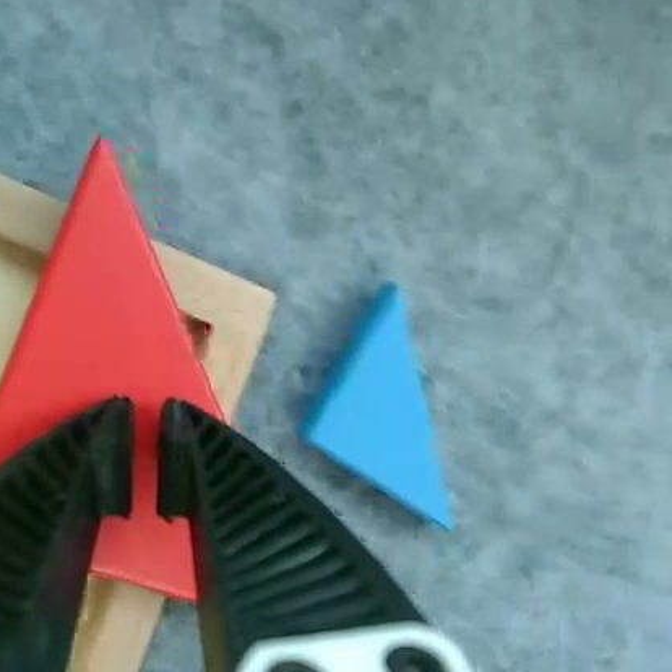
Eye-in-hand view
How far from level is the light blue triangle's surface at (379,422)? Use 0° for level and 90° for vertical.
2°
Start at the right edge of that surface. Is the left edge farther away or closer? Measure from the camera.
closer
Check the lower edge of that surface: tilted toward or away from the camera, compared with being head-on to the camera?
away
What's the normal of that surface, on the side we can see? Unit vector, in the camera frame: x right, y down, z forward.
x=0.35, y=0.08, z=-0.93
